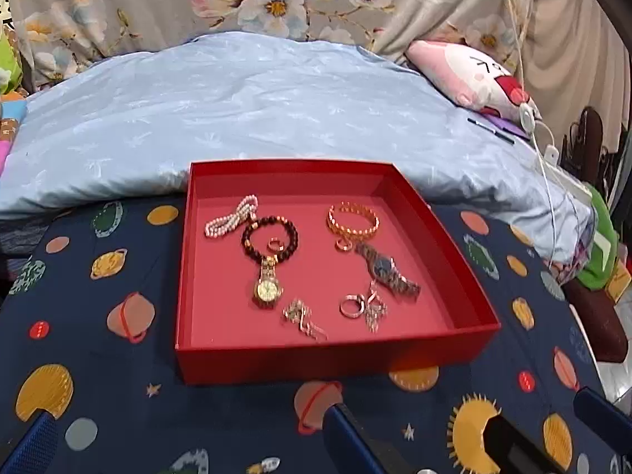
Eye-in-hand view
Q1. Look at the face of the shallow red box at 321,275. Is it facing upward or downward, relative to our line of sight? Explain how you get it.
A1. Normal (right, down, forward): [0.15, -0.77, -0.62]
Result: up

